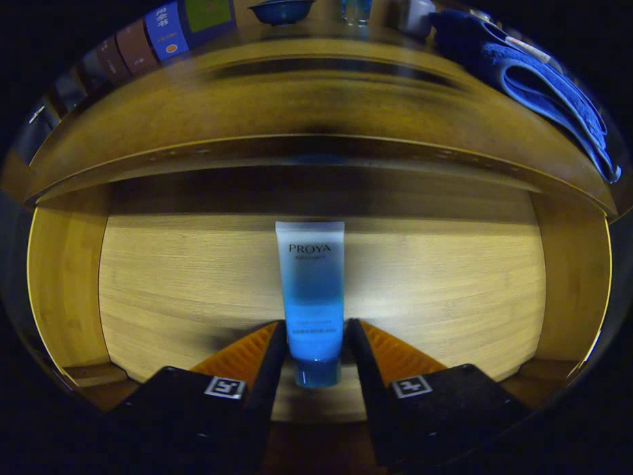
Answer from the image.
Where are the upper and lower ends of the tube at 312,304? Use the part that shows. 305,219 and 321,388
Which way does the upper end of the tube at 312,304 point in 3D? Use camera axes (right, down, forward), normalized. [-0.07, -1.00, 0.03]
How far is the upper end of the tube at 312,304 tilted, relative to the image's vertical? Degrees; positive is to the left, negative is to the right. 5
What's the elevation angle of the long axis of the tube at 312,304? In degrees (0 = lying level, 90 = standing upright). 5°
